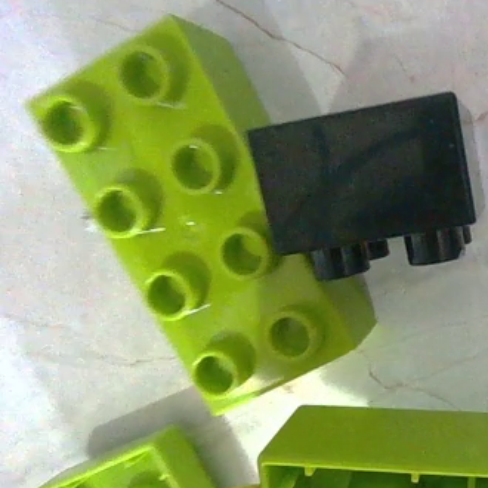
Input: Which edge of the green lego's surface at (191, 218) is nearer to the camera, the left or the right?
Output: The right edge.
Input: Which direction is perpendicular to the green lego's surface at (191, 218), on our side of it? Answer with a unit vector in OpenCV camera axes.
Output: [-0.41, 0.11, -0.90]
